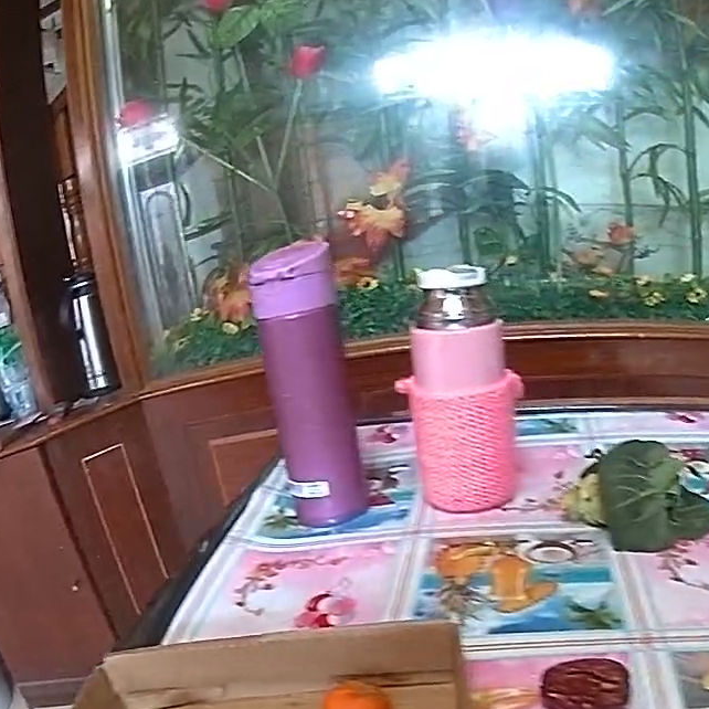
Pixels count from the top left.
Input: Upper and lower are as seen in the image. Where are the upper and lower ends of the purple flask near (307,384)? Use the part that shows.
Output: (282,244) and (336,524)
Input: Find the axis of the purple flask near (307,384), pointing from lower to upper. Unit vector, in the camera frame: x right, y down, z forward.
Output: (-0.17, -0.97, -0.18)
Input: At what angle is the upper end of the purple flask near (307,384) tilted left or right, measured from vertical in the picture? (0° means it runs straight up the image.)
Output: 11° left
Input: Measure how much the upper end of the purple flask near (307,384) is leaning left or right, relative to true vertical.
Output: 1° left
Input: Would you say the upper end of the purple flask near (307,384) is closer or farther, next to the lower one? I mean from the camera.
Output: closer
